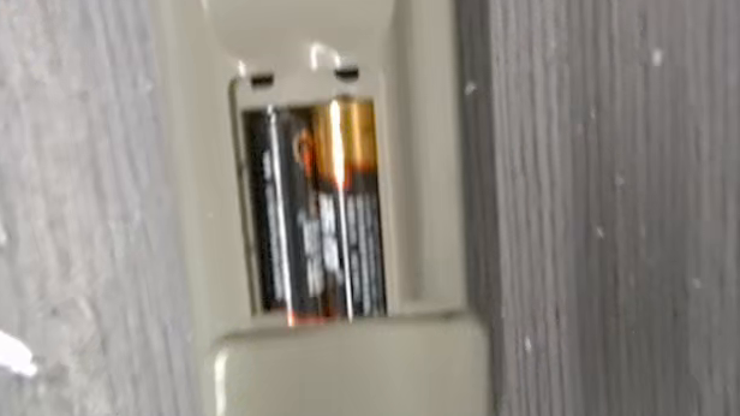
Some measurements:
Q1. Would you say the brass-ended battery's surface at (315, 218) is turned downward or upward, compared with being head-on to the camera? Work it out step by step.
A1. Normal (right, down, forward): [0.01, 0.21, -0.98]
Result: downward

